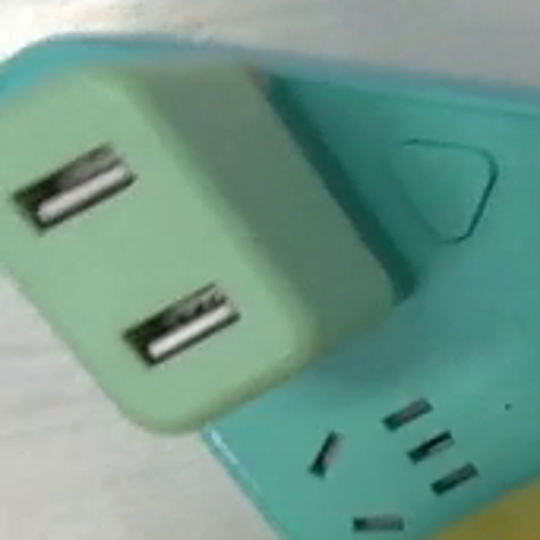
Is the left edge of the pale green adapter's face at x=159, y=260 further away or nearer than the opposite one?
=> Further away.
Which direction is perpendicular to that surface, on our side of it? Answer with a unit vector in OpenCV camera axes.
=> x=-0.31, y=0.20, z=-0.93
